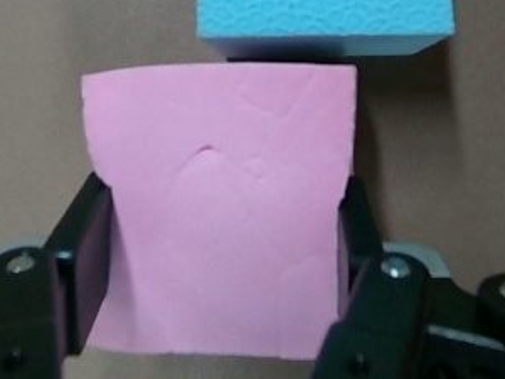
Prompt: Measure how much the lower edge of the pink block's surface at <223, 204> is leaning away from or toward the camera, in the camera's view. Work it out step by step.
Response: Normal (right, down, forward): x=-0.13, y=0.14, z=-0.98
Result: 9 deg away

